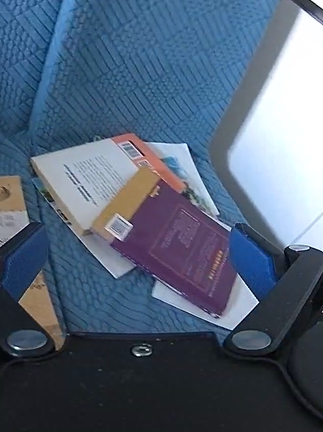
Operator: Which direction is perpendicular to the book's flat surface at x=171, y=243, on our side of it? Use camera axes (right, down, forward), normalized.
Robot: [0.45, -0.54, -0.71]
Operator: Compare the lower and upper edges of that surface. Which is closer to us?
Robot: lower
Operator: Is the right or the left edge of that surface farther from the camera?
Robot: right
